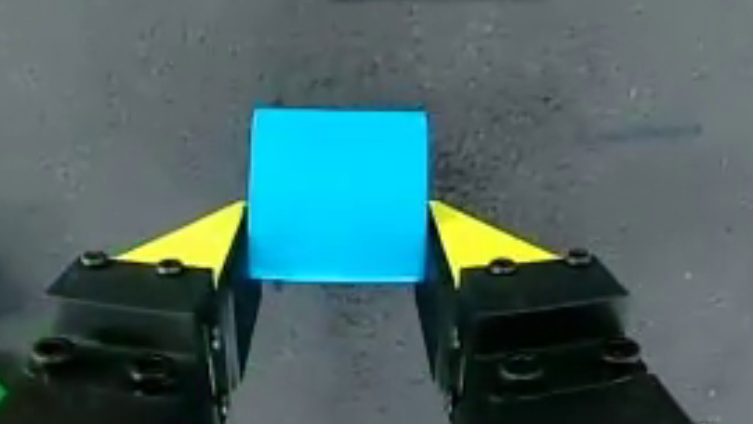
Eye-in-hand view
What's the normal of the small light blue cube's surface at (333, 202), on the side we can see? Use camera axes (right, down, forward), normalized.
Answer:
(0.07, -0.08, -0.99)
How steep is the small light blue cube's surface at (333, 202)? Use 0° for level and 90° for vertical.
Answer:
7 degrees
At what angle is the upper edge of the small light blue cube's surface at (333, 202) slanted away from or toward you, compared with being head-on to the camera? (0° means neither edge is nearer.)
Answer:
away by 6 degrees
